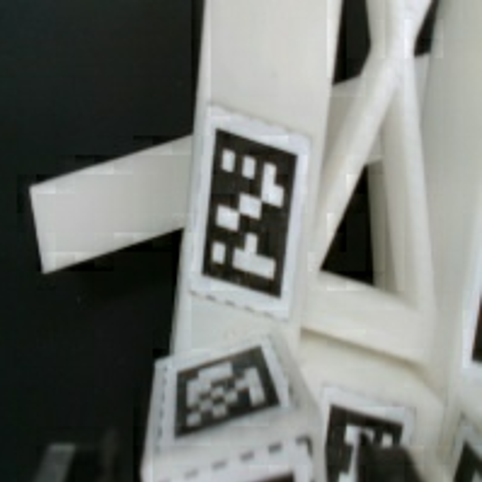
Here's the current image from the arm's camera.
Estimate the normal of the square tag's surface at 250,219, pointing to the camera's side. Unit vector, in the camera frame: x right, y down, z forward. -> (0.10, 0.15, -0.98)
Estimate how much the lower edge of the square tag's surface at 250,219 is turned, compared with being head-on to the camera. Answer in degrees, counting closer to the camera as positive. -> -7
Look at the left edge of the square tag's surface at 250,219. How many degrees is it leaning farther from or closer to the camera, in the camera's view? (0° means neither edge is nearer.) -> Closer to the camera by 7 deg.
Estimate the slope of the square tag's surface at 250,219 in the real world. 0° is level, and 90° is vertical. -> 3 deg.
